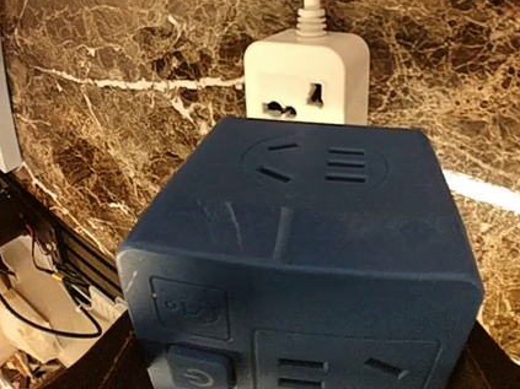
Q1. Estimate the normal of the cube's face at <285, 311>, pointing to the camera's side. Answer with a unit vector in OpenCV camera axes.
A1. (-0.22, 0.46, -0.86)

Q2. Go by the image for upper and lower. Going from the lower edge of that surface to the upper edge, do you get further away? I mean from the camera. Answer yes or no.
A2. no

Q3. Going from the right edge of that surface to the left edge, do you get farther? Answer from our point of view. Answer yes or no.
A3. yes

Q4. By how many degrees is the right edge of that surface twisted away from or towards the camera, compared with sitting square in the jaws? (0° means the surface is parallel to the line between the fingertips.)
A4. 8 degrees towards the camera

